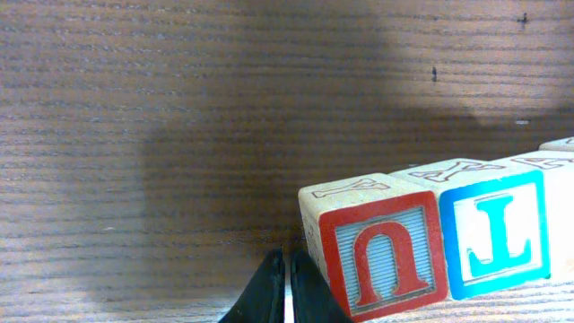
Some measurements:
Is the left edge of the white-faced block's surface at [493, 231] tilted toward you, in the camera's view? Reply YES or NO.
YES
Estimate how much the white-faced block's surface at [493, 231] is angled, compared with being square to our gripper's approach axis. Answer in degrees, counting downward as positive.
-22
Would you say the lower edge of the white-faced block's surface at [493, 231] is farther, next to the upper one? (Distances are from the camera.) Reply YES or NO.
YES
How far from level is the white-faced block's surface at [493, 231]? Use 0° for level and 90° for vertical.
2°
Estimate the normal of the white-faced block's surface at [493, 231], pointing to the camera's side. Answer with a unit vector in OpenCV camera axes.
x=0.09, y=0.07, z=-0.99
